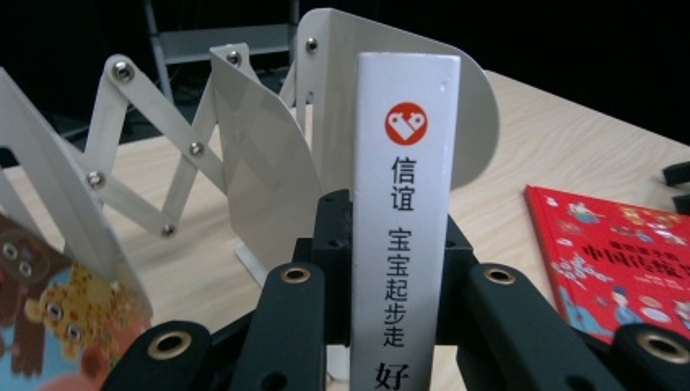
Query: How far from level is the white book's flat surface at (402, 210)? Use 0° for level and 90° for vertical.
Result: 70 degrees
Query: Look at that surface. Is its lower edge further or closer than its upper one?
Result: further
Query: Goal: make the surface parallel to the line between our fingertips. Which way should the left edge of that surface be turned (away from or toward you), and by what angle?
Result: turn it 2 degrees toward me
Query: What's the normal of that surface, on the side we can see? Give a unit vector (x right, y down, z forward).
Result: [-0.03, 0.27, -0.96]
